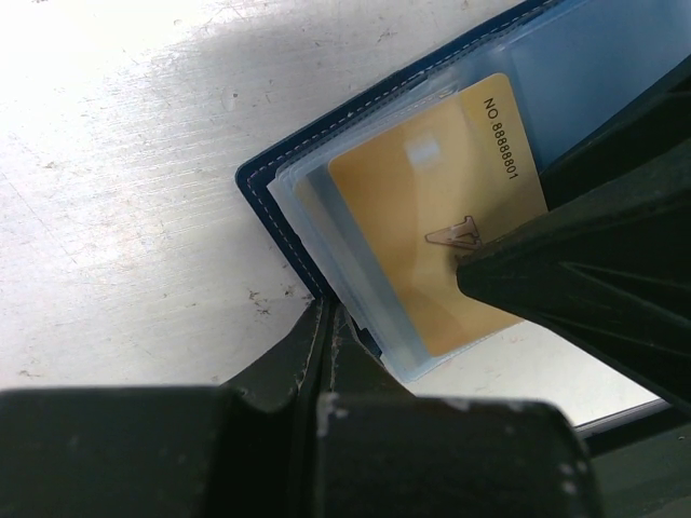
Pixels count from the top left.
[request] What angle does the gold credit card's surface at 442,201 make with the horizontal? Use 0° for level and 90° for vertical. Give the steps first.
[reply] Normal (right, down, forward): [0.08, 0.44, -0.90]
Up: [0.22, 0.41, -0.89]
Result: 8 degrees.
